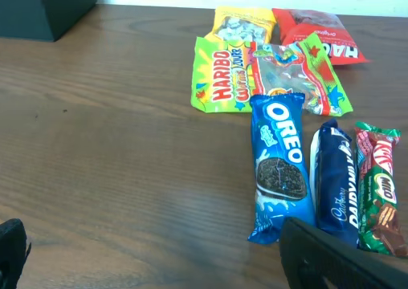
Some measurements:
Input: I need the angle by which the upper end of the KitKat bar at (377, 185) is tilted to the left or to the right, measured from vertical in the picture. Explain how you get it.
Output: Ends: upper (373, 121); lower (381, 253)
Result: 3 degrees left
